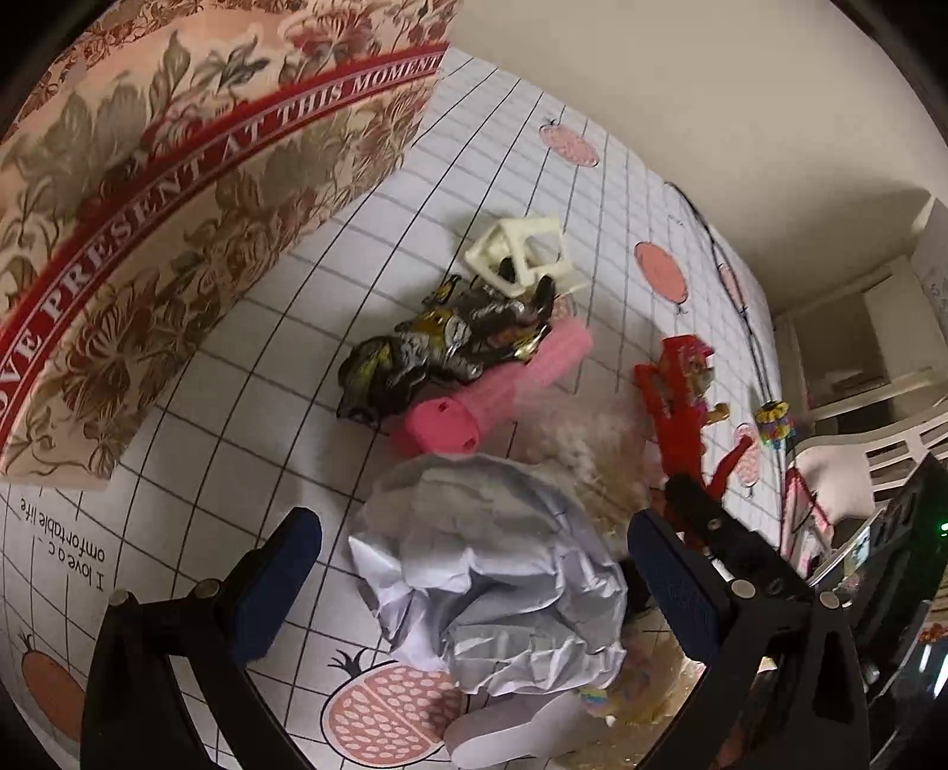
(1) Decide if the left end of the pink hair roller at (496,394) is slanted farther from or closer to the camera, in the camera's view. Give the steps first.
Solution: Ends: left (403,456); right (589,333)
Axis, right to left (right, down, forward): (-0.72, 0.44, -0.54)
Result: Closer to the camera
